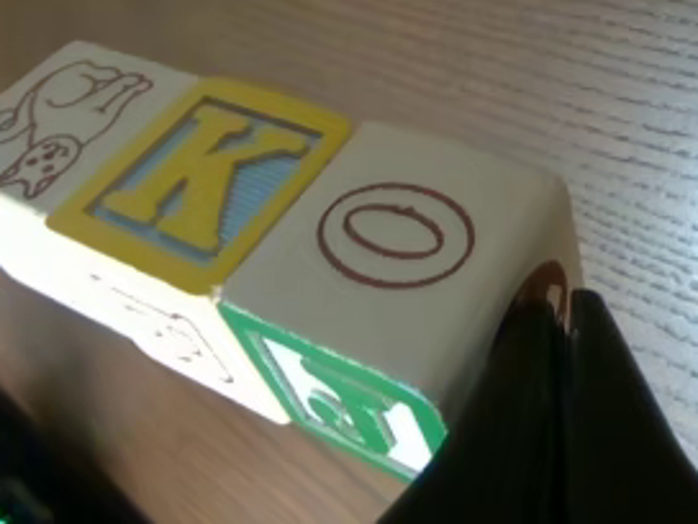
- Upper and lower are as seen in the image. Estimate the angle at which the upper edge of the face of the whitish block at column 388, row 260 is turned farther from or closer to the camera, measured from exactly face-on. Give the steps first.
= Normal (right, down, forward): (-0.27, -0.58, -0.77)
Result: Farther by 36°.
